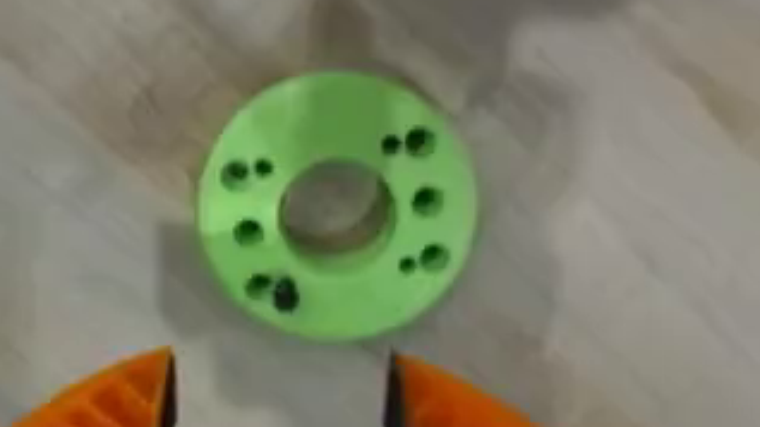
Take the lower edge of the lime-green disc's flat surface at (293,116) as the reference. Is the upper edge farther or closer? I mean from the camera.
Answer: closer
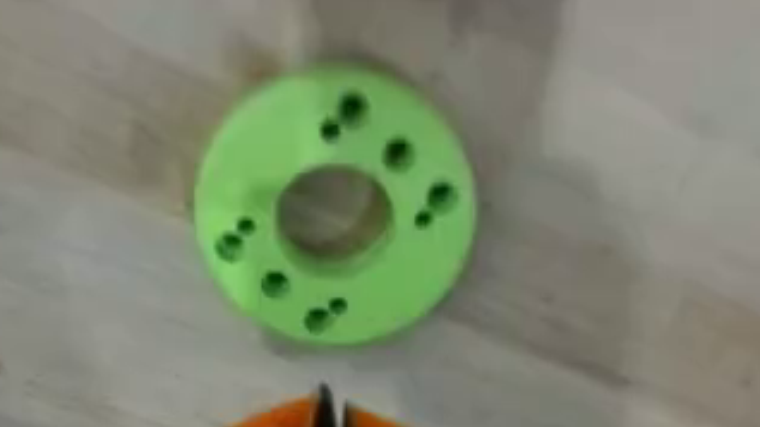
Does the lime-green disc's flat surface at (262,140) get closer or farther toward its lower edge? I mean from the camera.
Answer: farther
